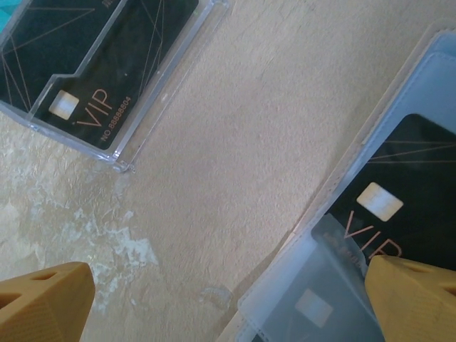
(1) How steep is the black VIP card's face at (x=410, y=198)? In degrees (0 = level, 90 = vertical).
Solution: 3°
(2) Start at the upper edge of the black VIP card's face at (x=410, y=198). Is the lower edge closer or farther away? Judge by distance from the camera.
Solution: Closer
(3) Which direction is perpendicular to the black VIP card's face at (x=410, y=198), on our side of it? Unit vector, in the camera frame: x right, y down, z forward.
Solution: [-0.35, -0.23, -0.91]
